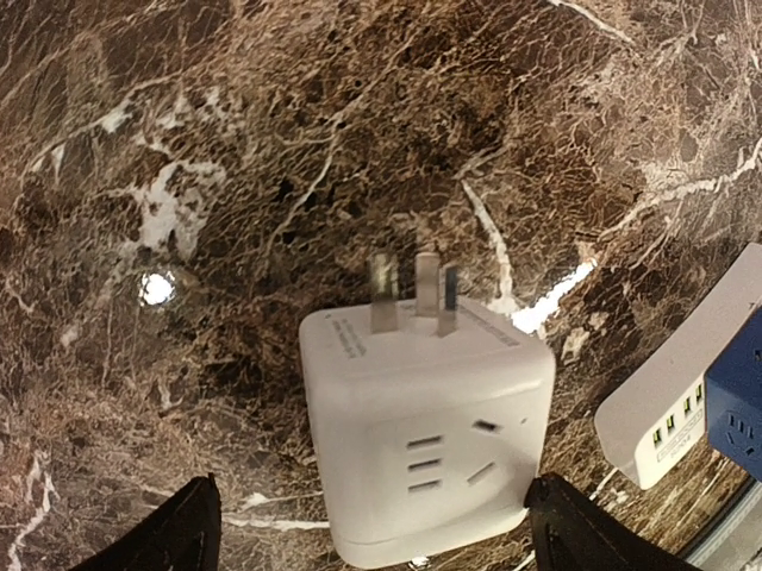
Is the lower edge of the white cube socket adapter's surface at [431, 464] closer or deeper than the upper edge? Deeper
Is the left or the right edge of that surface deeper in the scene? Right
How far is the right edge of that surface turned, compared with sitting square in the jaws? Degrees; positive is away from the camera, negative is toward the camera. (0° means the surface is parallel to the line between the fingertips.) 12
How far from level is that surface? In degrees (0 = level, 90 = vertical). 0 deg
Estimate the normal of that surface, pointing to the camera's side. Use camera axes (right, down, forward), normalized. [0.23, 0.25, -0.94]
